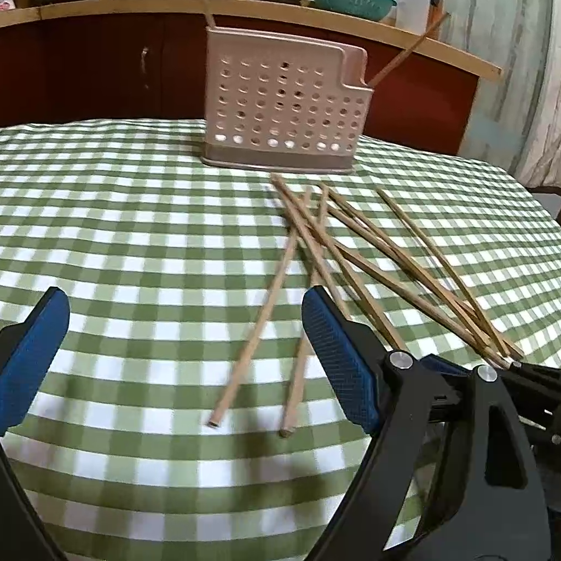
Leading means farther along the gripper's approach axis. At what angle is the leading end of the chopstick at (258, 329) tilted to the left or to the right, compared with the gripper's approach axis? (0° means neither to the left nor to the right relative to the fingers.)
28° right
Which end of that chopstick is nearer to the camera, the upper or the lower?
Lower
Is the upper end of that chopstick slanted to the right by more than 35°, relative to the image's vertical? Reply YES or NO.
NO
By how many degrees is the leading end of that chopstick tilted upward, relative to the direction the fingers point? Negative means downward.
18
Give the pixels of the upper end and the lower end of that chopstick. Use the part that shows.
(296, 228) and (211, 426)
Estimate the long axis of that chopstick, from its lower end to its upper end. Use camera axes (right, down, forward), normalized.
(0.24, -0.66, 0.71)
